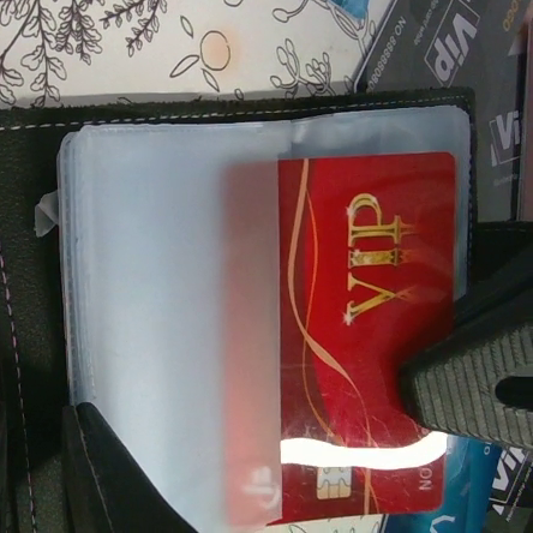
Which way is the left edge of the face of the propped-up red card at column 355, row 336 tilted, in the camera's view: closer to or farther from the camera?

closer

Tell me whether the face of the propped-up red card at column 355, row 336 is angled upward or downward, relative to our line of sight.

down

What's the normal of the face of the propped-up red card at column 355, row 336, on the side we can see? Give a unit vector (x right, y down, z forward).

x=0.49, y=0.17, z=-0.86

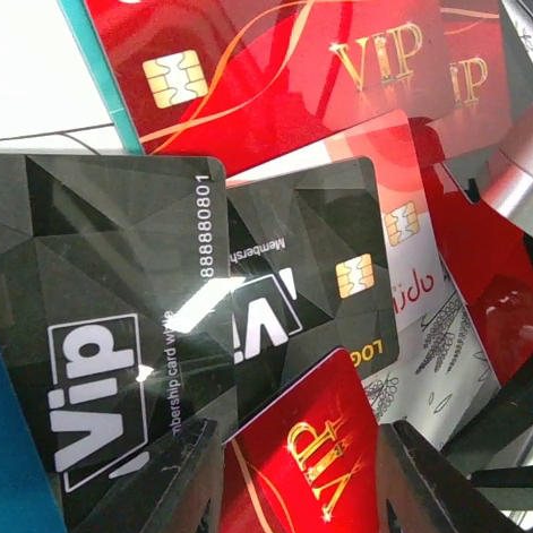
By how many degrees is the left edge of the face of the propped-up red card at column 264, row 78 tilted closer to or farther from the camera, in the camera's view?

31 deg closer

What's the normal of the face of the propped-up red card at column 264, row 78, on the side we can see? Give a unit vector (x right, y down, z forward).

x=0.51, y=0.09, z=-0.86

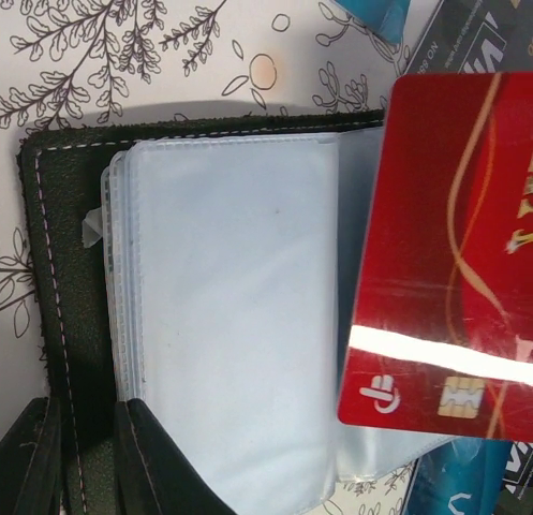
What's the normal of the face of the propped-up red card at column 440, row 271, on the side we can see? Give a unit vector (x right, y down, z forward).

x=0.22, y=0.24, z=-0.95

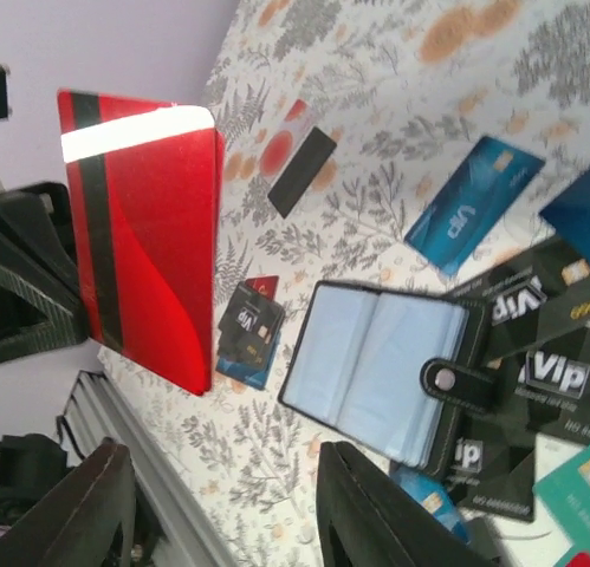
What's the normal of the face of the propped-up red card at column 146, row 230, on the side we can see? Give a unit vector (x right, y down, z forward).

x=-0.47, y=0.38, z=-0.80

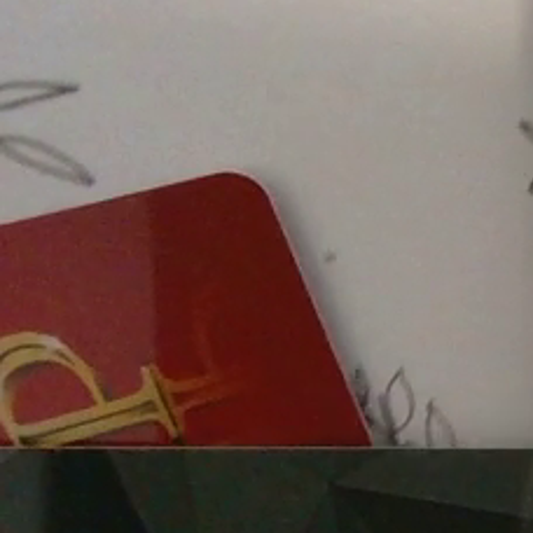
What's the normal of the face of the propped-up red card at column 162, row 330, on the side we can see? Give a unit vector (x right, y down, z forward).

x=-0.35, y=-0.12, z=-0.93

